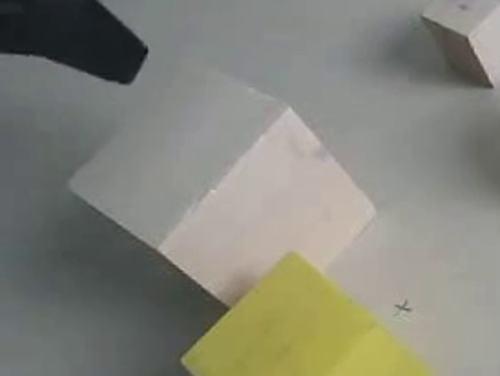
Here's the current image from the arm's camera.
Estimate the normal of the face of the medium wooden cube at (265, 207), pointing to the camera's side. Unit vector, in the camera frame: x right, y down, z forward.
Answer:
(0.57, 0.40, -0.71)
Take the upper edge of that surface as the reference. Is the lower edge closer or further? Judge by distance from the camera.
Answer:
further
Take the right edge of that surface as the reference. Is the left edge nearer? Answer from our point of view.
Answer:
yes
